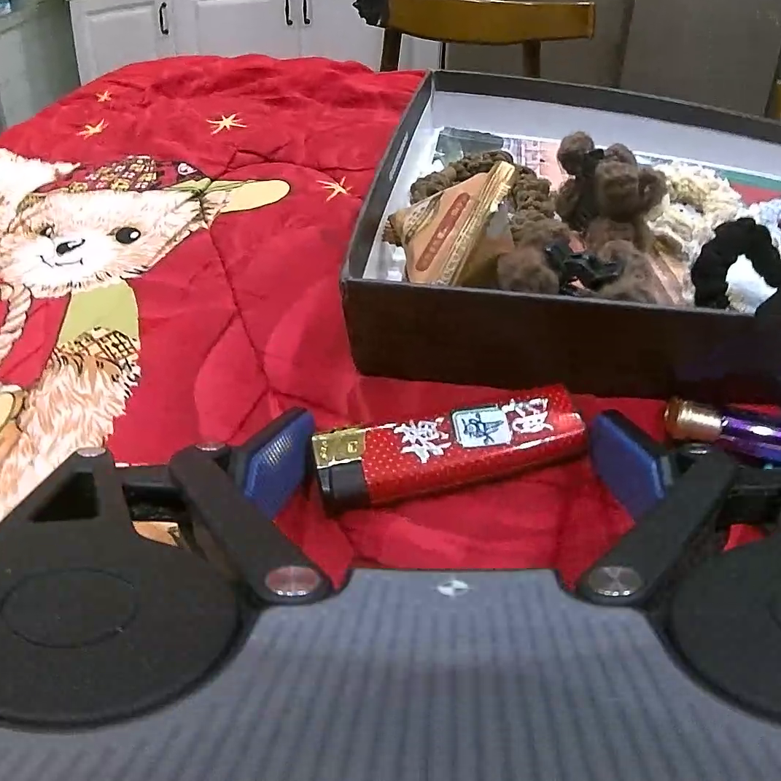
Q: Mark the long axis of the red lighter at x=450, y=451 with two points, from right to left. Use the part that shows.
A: x=582, y=417 and x=317, y=477
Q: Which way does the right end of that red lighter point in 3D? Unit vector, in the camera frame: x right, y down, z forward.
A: [0.98, -0.20, 0.07]
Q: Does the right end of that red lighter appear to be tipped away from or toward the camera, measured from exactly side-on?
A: Away
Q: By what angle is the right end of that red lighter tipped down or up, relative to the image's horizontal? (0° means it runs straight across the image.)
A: 13 degrees up
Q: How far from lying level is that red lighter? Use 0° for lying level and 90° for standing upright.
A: 4 degrees
